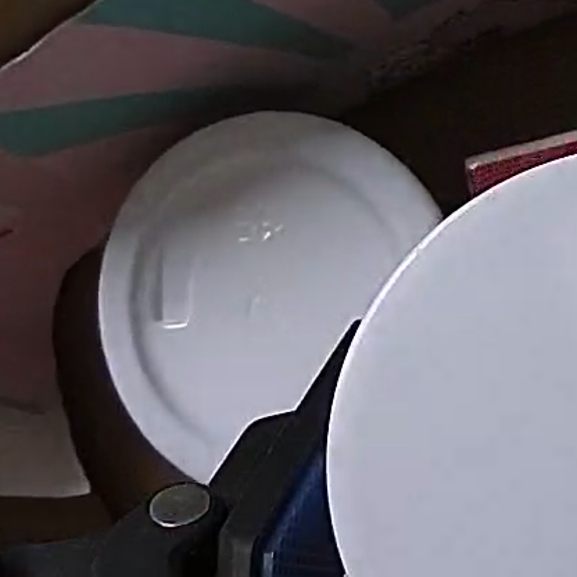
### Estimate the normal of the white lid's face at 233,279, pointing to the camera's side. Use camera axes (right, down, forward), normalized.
[-0.31, 0.01, -0.95]

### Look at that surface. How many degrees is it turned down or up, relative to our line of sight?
0°

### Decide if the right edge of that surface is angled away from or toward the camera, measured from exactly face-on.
toward the camera

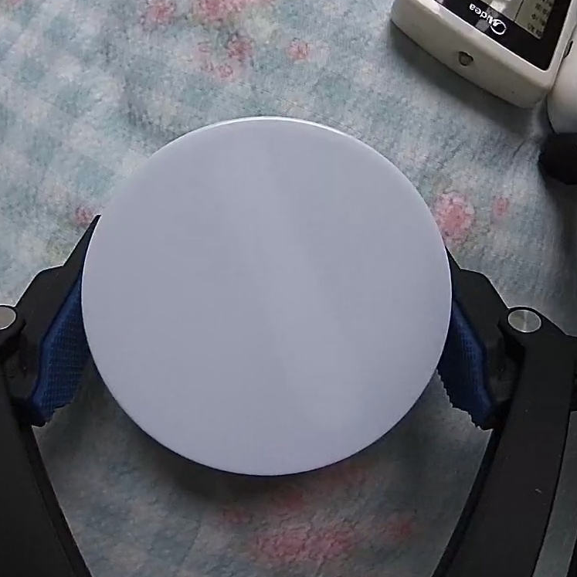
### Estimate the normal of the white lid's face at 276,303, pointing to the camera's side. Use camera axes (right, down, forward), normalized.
[0.12, -0.01, -0.99]

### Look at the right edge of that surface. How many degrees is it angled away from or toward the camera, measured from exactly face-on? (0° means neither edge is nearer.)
away from the camera by 5°

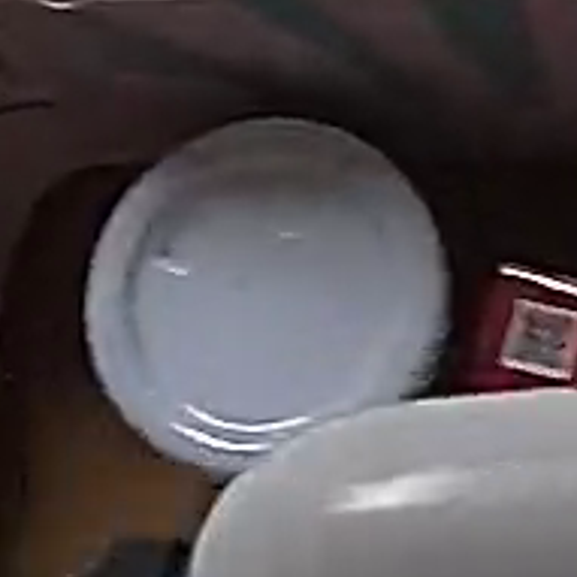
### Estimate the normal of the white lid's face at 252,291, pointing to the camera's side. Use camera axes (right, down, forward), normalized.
[-0.32, -0.22, -0.92]

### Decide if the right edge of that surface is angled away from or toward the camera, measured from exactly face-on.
toward the camera

